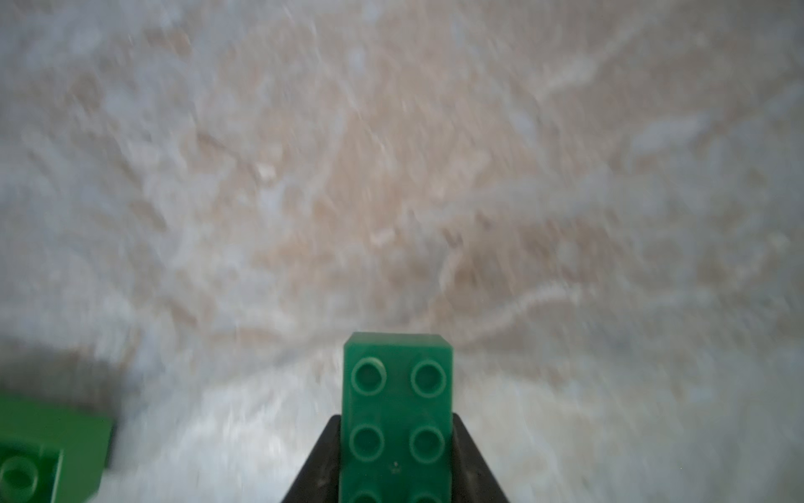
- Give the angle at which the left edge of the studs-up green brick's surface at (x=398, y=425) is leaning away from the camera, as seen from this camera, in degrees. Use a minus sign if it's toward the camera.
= -2
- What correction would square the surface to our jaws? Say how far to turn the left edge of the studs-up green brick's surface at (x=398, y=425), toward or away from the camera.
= turn it 1° away from the camera
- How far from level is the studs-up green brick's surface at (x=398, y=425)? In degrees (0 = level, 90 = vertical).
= 7°
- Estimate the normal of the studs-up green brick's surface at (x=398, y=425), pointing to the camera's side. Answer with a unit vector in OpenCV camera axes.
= x=0.05, y=-0.10, z=-0.99
